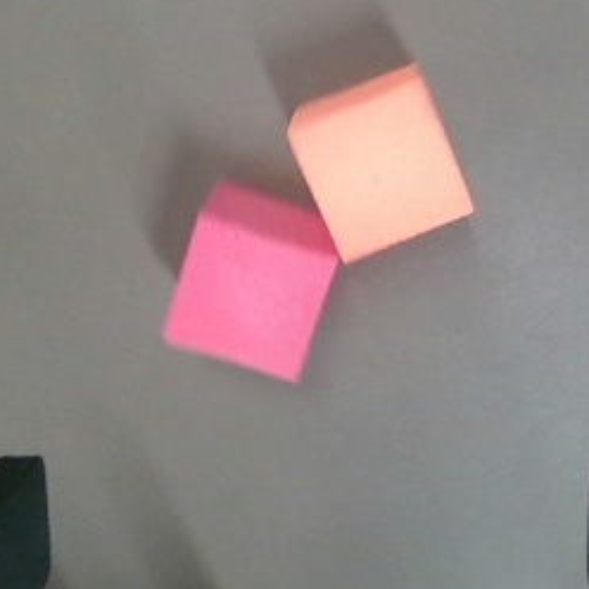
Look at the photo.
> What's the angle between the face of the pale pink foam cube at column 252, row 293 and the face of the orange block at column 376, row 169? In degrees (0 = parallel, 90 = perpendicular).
1°.
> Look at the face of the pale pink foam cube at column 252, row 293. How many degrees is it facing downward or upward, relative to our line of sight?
21° downward.
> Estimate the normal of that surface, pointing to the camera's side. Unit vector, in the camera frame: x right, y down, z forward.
(-0.07, 0.36, -0.93)
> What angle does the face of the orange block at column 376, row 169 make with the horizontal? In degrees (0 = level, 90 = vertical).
0°.
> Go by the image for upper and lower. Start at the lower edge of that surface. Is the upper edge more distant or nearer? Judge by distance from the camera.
Nearer.
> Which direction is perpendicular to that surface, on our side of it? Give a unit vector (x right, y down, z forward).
(-0.07, 0.34, -0.94)
